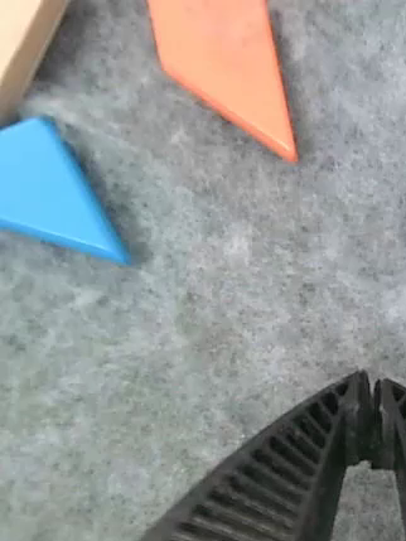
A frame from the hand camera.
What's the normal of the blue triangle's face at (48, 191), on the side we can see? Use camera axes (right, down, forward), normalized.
x=-0.09, y=-0.14, z=-0.99
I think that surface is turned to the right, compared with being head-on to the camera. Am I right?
no
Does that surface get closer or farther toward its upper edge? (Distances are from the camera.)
farther
